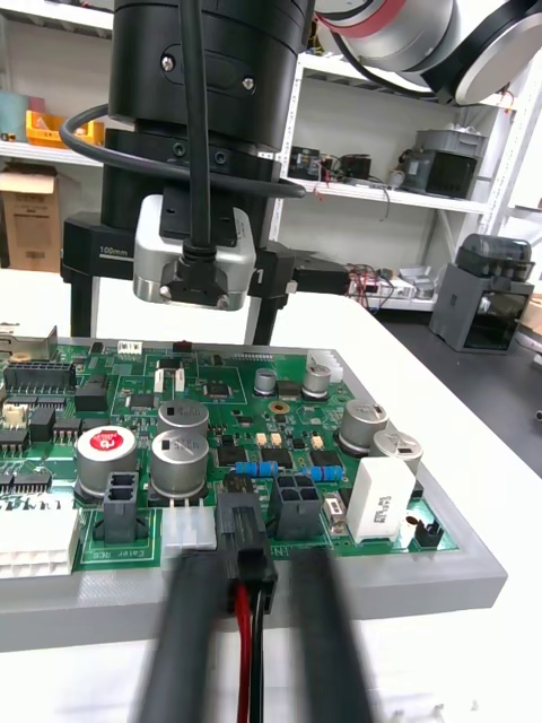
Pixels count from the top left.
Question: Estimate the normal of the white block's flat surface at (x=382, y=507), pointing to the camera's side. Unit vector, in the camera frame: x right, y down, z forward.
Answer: (0.20, 0.36, -0.91)

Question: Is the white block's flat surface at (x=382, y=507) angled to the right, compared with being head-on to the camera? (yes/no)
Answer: Yes.

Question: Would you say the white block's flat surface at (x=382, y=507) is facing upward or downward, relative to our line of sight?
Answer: Downward.

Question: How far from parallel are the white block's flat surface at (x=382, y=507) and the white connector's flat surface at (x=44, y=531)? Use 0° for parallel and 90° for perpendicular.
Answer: 89°.

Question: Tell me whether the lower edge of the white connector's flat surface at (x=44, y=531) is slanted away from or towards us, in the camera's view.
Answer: Towards us.

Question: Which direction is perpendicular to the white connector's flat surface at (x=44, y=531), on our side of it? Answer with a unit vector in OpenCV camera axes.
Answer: (0.11, -0.93, -0.36)

